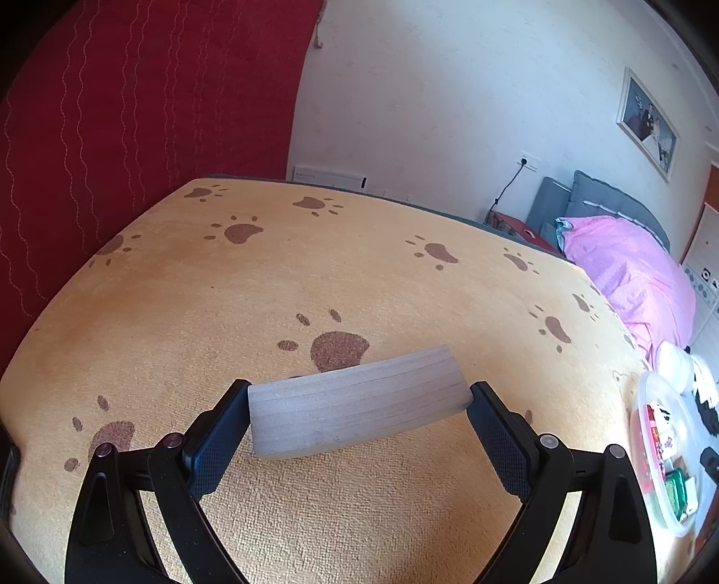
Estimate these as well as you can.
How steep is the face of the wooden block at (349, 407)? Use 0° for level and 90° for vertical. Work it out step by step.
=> Normal (right, down, forward): (0.06, -0.63, -0.77)
Up: (0.21, -0.76, -0.62)
Result: 14 degrees
